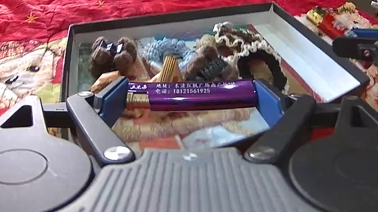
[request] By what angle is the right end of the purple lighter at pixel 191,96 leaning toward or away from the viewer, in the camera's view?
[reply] 1° toward the viewer
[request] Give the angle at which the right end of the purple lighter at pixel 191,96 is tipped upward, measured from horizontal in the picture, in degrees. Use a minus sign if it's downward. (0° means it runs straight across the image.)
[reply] 1
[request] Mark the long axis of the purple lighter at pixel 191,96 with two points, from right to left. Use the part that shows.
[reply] 257,93 and 125,96
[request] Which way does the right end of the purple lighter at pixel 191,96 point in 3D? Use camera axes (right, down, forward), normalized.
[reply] (1.00, -0.02, -0.02)
